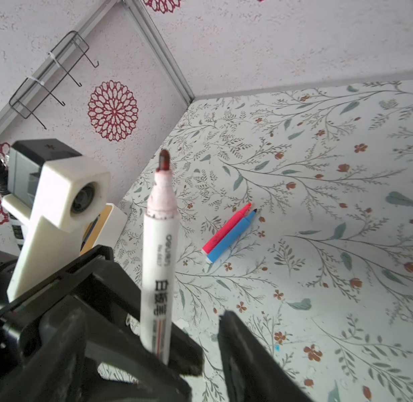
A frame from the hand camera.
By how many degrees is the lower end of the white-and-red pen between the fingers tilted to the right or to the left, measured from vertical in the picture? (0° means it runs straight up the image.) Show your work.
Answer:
Ends: lower (x=152, y=362); upper (x=165, y=149)
Result: left by 4 deg
